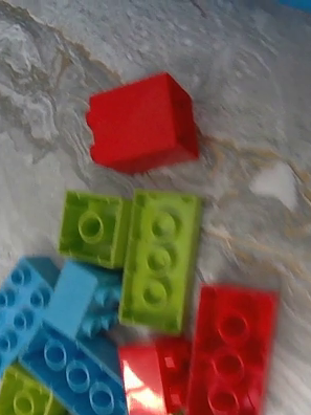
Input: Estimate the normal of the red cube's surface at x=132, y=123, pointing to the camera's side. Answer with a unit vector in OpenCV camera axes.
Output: [-0.39, -0.08, -0.92]
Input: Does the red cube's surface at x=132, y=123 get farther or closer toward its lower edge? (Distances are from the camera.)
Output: closer
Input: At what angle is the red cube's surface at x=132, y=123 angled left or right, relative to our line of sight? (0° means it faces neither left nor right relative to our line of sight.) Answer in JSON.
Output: {"direction": "left", "degrees": 27}
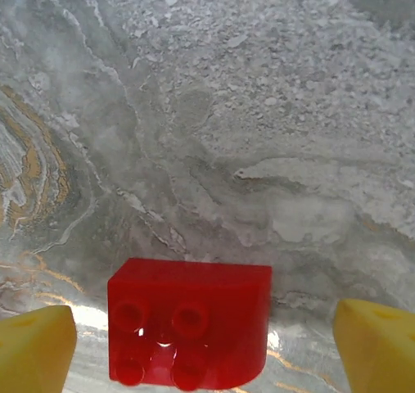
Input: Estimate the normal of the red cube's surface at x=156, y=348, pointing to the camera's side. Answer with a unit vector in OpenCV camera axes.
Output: [-0.03, 0.12, -0.99]
